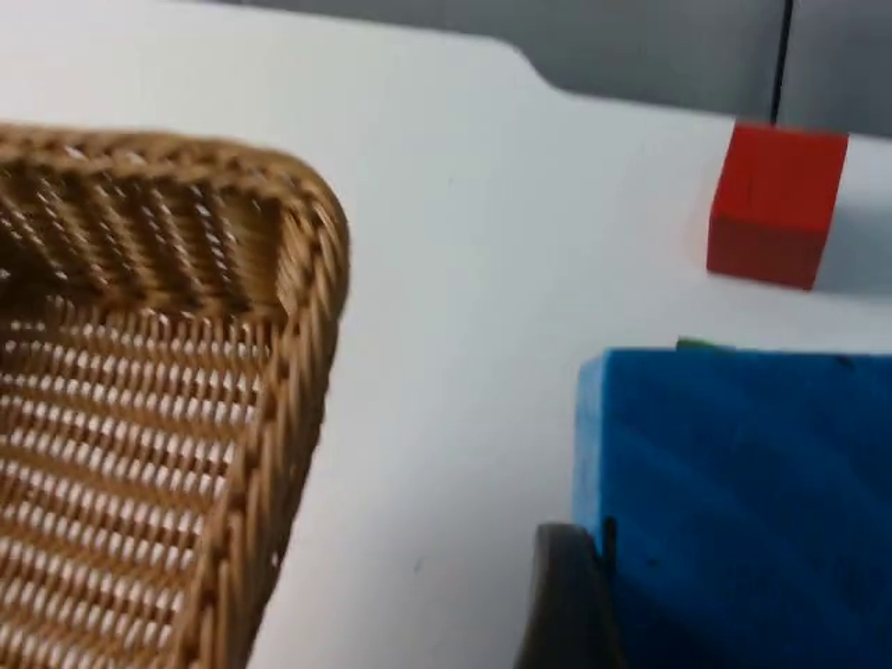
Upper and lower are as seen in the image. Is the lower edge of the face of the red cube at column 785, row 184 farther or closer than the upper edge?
closer

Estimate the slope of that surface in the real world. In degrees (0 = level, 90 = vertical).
2 degrees

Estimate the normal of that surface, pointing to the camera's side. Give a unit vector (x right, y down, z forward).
x=-0.24, y=-0.39, z=-0.89

